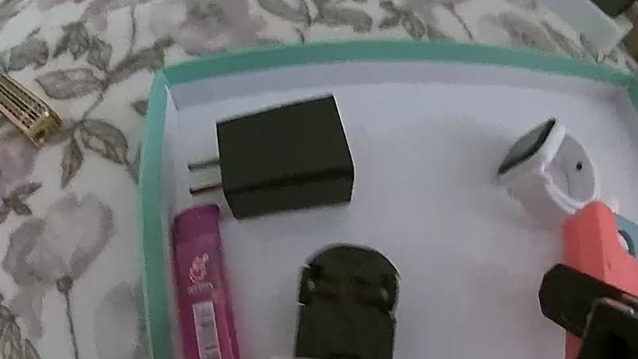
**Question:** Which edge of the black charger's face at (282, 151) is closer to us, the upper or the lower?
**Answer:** lower

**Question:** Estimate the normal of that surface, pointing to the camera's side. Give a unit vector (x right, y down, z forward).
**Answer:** (-0.05, -0.48, -0.88)

